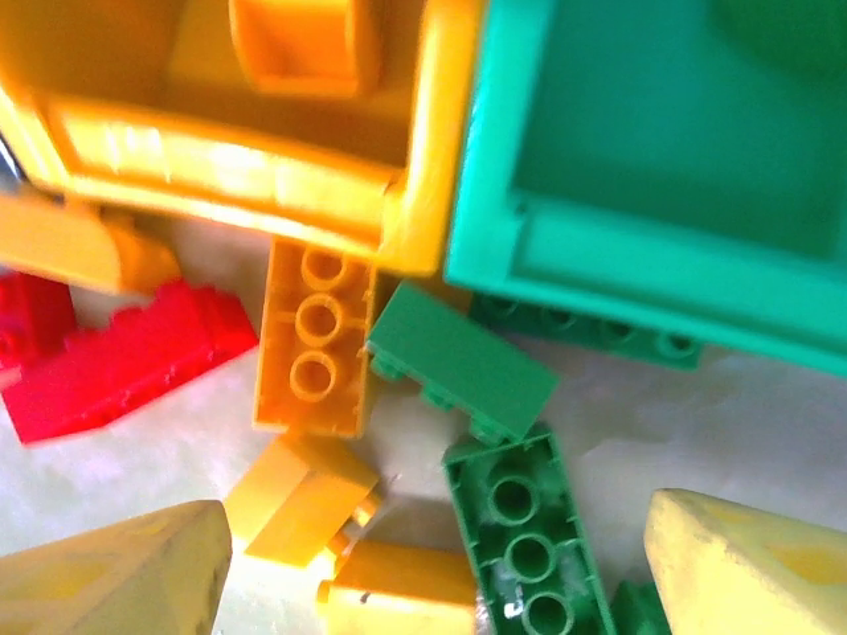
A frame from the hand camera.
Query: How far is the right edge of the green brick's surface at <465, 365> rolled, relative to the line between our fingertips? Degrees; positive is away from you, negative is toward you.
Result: -6
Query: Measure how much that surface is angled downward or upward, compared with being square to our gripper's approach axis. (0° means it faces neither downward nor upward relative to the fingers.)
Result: 27 degrees up.
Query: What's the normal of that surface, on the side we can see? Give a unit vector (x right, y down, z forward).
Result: (-0.12, -0.03, -0.99)
